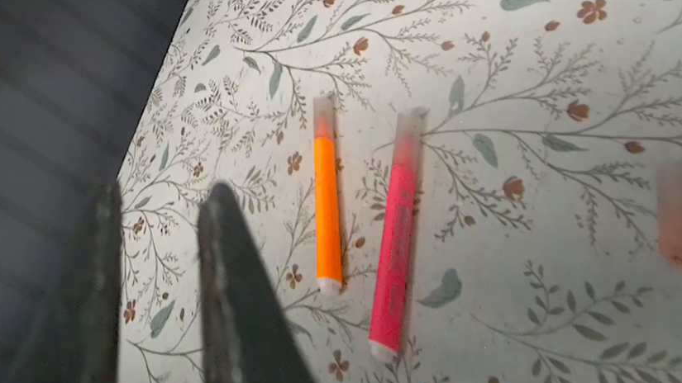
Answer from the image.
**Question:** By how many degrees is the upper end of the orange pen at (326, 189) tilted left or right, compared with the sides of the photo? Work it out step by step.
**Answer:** Ends: upper (322, 95); lower (331, 294)
Result: 3 deg left.

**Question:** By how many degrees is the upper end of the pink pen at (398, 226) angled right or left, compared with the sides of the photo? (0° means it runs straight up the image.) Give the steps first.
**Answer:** Ends: upper (411, 108); lower (383, 363)
Result: 6 deg right.

